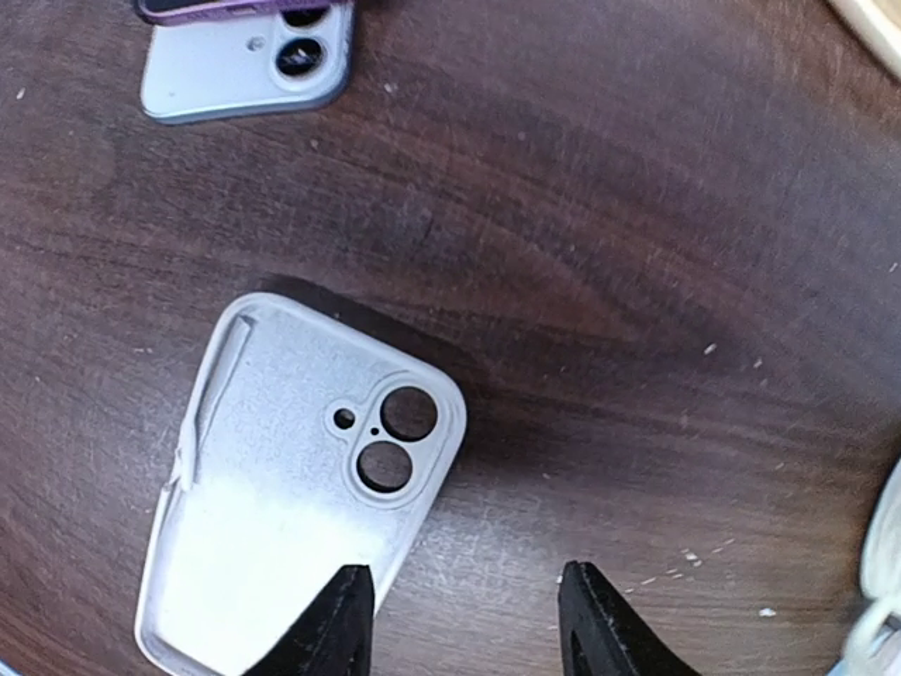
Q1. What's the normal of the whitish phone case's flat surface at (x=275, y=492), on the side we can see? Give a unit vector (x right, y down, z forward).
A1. x=0.05, y=0.06, z=-1.00

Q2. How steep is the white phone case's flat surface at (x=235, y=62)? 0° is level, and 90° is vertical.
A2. 3°

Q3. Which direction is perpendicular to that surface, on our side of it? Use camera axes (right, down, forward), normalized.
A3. x=0.00, y=0.11, z=-0.99

